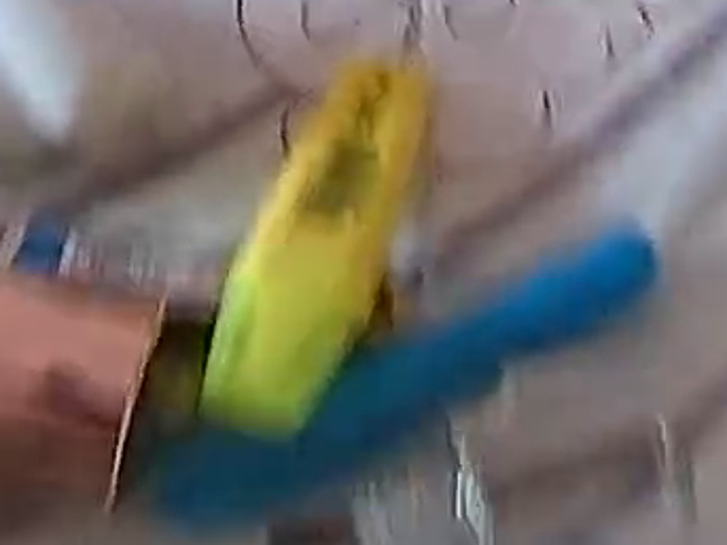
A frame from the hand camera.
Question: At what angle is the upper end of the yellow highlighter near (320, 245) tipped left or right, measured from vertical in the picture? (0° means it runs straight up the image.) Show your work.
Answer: Ends: upper (394, 56); lower (240, 428)
Result: Right by 23°

